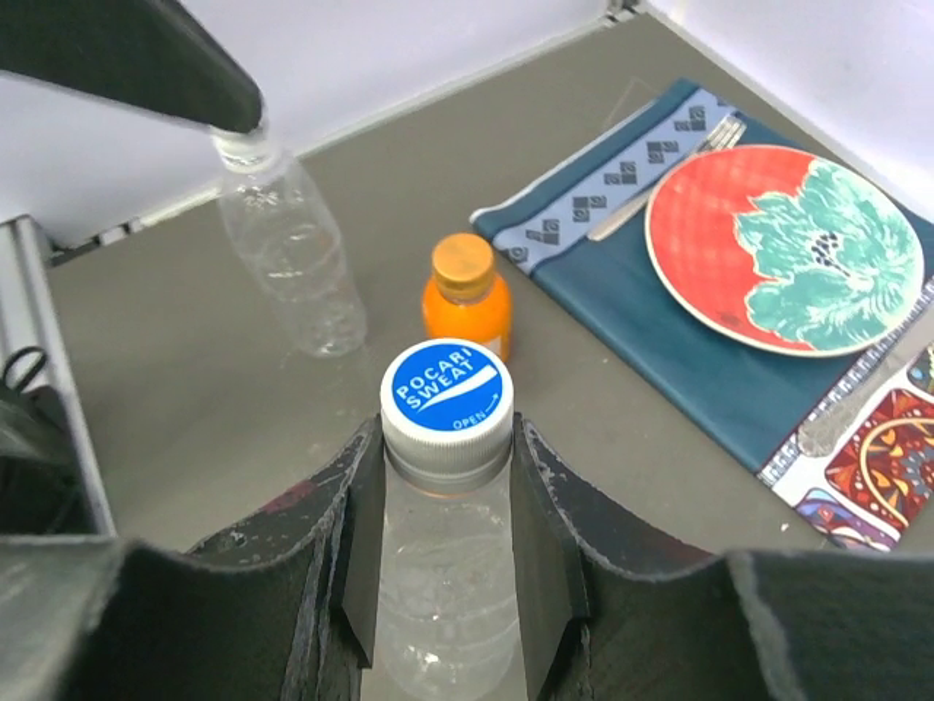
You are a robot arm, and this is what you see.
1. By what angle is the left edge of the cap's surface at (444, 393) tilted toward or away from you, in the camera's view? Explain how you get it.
Normal (right, down, forward): x=-0.01, y=-0.61, z=-0.79
Result: away from me by 3°
